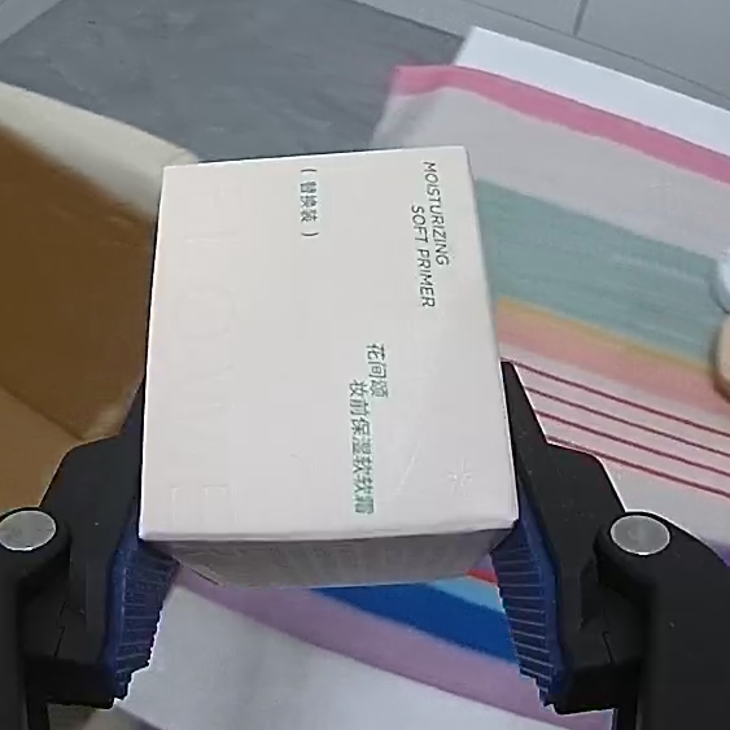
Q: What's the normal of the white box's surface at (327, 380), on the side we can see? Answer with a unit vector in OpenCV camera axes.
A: (-0.03, -0.35, -0.94)
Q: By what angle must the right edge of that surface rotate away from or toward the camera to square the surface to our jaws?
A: Turn it 5 degrees away from the camera
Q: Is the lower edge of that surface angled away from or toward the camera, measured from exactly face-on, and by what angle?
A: 19 degrees toward
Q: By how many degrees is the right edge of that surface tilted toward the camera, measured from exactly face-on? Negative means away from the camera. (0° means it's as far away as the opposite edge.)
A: 5
